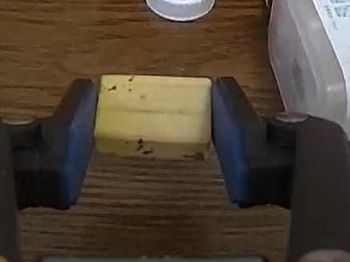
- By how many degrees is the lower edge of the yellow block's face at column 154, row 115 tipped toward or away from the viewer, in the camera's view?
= 34 deg toward the viewer
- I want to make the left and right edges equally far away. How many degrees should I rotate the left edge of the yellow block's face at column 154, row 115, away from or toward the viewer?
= turn it 2 deg toward the viewer
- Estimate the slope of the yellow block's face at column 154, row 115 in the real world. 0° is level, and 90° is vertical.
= 5 deg
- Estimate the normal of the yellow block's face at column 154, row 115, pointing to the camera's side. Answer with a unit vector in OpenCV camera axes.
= (0.00, -0.53, -0.85)
